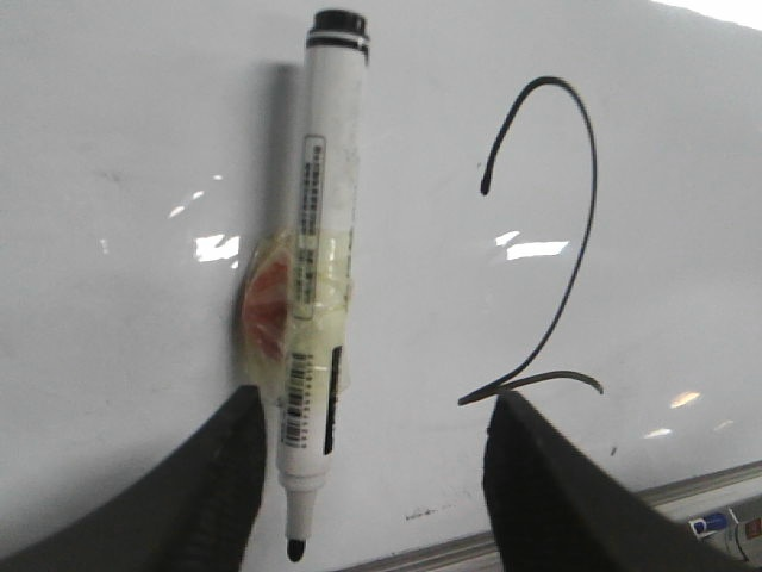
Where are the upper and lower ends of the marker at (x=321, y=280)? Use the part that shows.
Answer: (x=341, y=10) and (x=298, y=560)
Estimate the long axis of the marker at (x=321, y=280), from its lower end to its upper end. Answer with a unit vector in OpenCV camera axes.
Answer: (0.09, -0.98, -0.17)
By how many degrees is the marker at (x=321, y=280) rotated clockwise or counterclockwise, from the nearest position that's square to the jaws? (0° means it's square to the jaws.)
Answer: clockwise by 3°
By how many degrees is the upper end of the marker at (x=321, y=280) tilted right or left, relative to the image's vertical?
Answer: right by 4°
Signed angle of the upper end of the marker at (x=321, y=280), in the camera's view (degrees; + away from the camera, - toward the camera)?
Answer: -12
